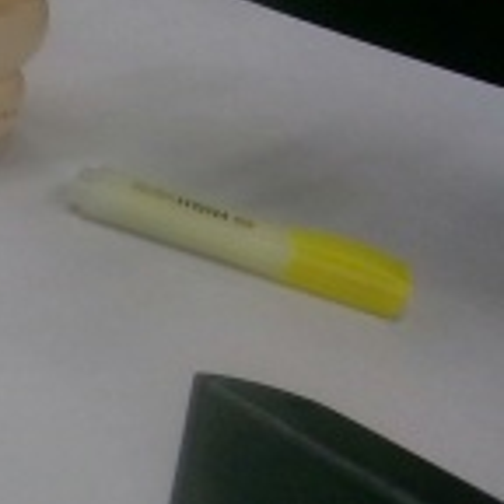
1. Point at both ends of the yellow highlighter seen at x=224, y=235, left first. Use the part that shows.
x=67, y=188 and x=413, y=292
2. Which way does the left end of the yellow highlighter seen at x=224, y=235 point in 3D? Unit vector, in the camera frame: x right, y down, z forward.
(-0.91, -0.36, -0.20)
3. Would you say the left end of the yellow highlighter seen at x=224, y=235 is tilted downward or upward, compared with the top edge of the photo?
upward
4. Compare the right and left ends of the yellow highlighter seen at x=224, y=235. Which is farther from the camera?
the right end
